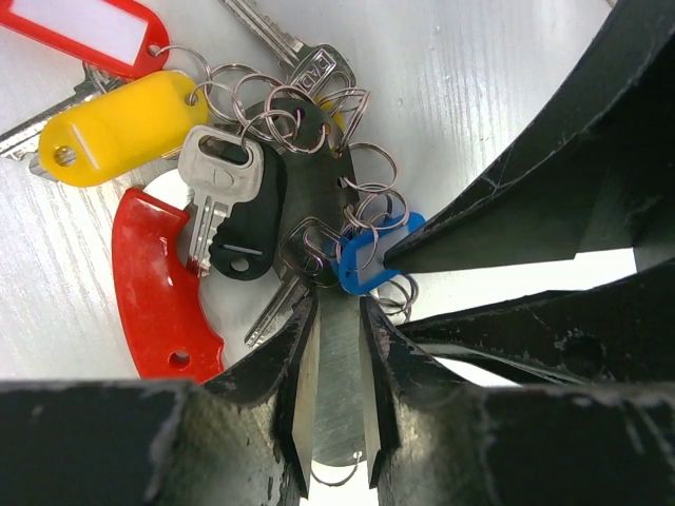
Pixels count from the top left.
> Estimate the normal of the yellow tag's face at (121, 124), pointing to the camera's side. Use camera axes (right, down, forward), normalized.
[0.21, 0.14, -0.97]
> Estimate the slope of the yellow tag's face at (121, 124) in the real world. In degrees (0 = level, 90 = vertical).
9 degrees.
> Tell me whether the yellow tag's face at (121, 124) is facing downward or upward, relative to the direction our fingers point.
Up.
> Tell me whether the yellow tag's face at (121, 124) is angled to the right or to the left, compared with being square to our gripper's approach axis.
Right.
